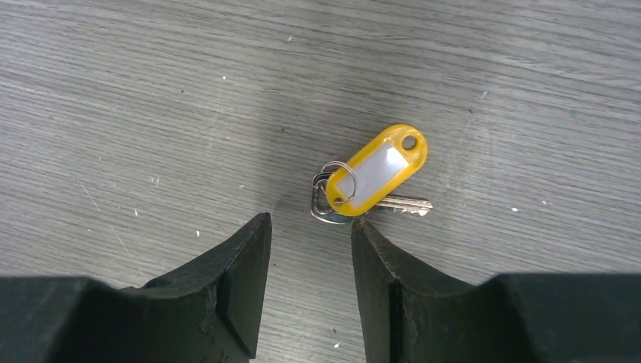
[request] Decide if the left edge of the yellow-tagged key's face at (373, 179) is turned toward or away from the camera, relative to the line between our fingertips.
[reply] Away
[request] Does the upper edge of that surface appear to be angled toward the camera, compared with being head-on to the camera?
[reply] Yes
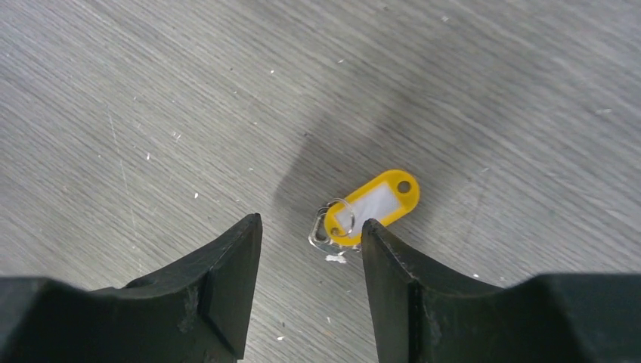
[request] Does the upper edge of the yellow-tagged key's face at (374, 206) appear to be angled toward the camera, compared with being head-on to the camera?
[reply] Yes
